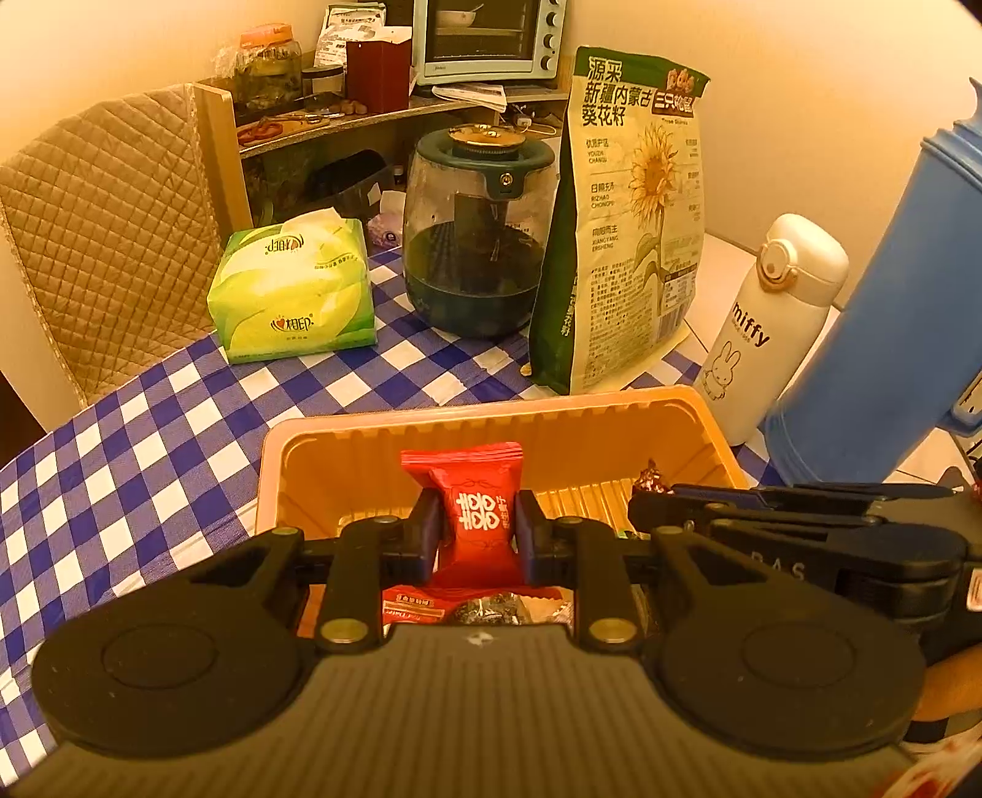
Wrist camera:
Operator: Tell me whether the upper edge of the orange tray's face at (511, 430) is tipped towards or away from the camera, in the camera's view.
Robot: towards
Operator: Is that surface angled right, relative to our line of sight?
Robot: yes
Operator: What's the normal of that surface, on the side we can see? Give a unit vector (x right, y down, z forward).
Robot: [0.20, 0.55, -0.81]
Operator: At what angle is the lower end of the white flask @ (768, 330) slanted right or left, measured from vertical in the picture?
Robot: 28° left
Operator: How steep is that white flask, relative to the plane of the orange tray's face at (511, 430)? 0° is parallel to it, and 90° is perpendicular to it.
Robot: 15°
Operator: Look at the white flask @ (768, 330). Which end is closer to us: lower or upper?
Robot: upper
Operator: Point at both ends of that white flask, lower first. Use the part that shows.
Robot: (708, 432) and (817, 224)
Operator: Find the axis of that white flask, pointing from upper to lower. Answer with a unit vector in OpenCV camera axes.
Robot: [-0.07, 0.67, 0.74]
